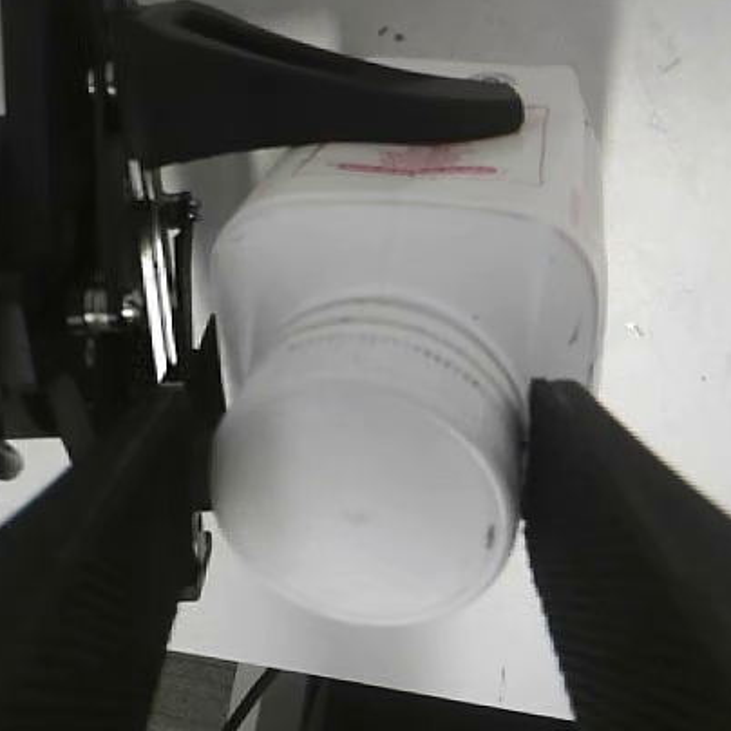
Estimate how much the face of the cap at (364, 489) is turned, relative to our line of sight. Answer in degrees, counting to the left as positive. 11
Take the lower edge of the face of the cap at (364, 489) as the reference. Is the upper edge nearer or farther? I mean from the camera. Nearer.
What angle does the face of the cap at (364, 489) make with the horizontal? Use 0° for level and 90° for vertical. 11°.
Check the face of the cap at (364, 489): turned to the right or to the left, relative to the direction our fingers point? To the left.
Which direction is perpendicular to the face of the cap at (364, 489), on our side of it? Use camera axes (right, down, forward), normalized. (-0.17, 0.39, -0.90)
